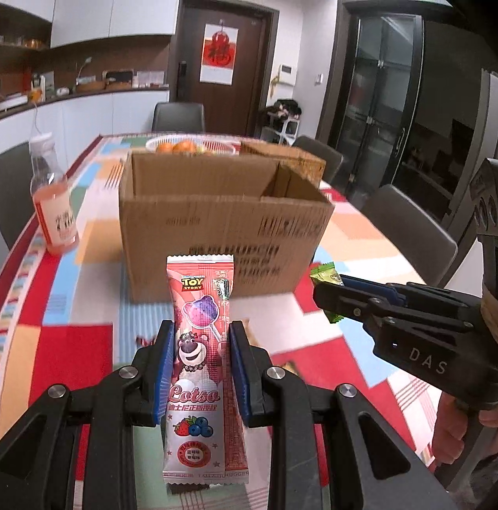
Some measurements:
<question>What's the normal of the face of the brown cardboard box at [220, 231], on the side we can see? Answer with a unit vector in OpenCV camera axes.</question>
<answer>x=0.30, y=0.66, z=-0.69</answer>
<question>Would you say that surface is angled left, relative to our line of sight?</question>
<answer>no</answer>
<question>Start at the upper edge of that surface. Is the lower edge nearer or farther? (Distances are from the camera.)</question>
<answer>farther</answer>
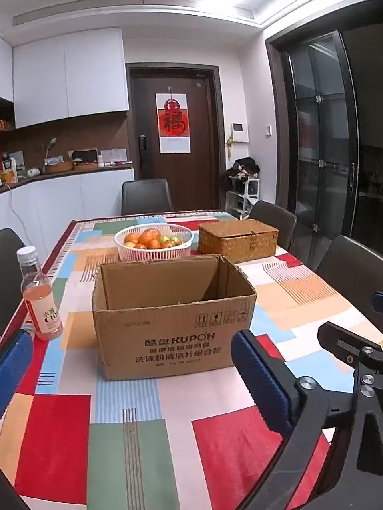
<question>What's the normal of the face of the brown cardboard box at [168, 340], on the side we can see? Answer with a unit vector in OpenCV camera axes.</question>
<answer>x=0.24, y=0.41, z=-0.88</answer>
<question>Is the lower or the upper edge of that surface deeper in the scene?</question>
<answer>lower</answer>
